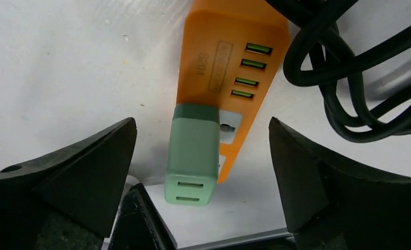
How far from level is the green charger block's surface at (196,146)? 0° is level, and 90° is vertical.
71°
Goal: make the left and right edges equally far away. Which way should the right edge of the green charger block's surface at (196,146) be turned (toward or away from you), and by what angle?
Turn it toward me by 2°
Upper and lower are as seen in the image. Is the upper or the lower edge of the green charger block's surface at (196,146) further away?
The upper edge
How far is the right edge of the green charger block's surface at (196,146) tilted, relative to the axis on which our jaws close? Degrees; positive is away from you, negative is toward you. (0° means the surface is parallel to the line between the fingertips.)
5
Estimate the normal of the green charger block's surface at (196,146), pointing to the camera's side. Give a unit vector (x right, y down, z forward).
(0.06, -0.30, -0.95)
